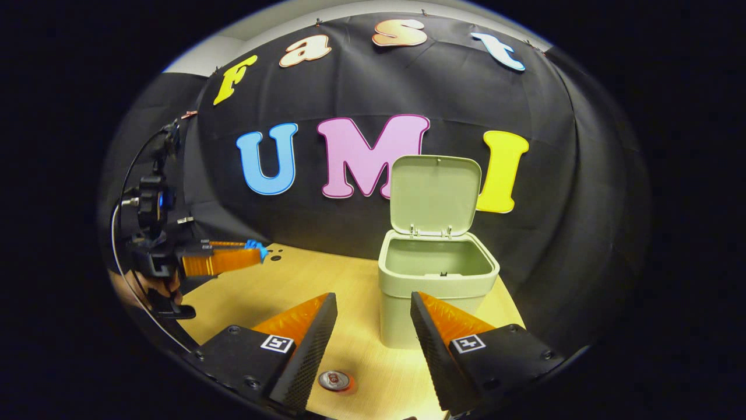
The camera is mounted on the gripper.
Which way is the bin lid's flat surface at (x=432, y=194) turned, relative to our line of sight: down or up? down
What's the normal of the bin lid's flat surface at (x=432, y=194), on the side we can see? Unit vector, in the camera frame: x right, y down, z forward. [-0.21, 0.36, -0.91]
